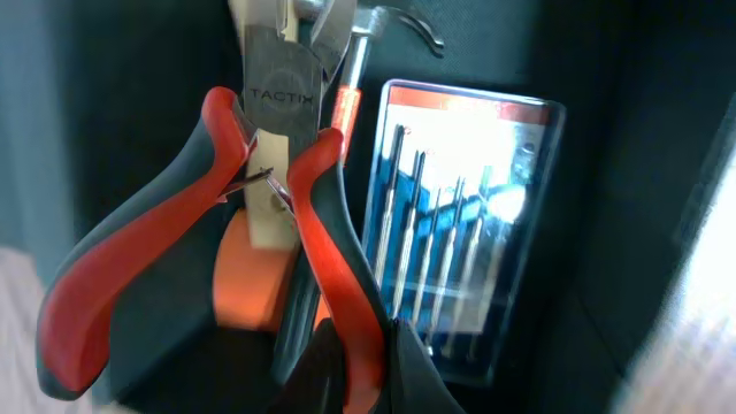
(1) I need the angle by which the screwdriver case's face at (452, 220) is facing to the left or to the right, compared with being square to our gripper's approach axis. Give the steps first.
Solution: Normal (right, down, forward): (-0.13, 0.22, -0.97)
Fingers: (0.01, -0.44, 0.90)
Result: Left by 7 deg.
